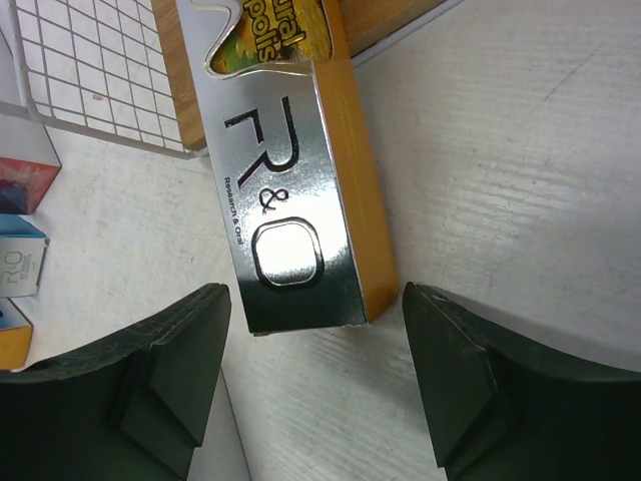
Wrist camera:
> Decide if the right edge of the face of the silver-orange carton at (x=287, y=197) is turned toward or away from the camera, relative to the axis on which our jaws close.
toward
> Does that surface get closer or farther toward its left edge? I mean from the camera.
farther
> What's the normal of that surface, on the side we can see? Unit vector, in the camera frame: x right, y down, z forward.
[-0.37, 0.15, -0.92]
